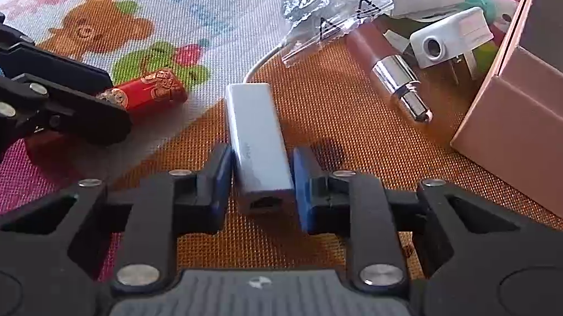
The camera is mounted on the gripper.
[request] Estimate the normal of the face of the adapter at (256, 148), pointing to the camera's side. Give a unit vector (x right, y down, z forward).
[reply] x=0.12, y=-0.57, z=-0.82
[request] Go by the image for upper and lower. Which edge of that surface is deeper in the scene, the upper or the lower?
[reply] Upper
